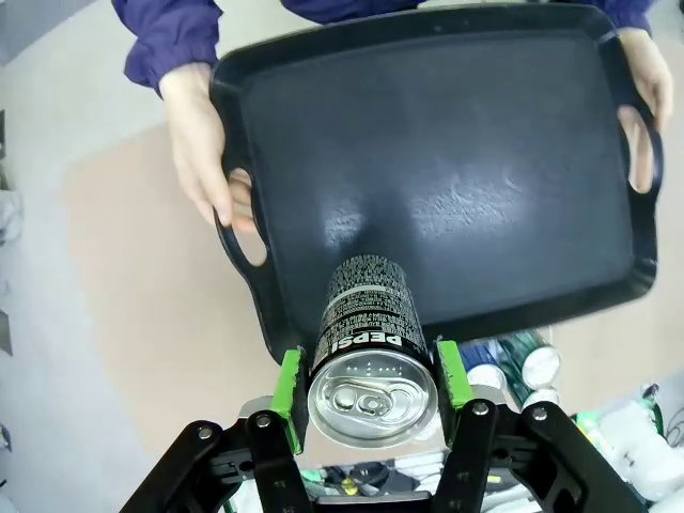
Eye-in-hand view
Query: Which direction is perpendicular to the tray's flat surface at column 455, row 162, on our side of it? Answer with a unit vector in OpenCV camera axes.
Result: [-0.10, 0.19, -0.98]
